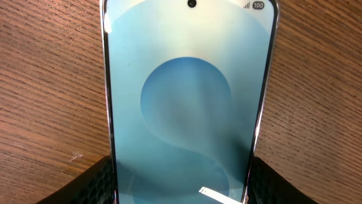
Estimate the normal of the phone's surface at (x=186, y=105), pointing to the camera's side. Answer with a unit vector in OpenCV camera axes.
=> (0.04, 0.30, -0.95)
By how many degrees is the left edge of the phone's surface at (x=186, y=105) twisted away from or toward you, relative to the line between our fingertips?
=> 3 deg toward me
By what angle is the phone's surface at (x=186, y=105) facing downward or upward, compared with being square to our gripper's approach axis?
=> 9 deg upward
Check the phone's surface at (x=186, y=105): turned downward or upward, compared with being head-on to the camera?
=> downward
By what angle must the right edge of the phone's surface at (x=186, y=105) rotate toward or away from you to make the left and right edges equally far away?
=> turn it 4 deg toward me
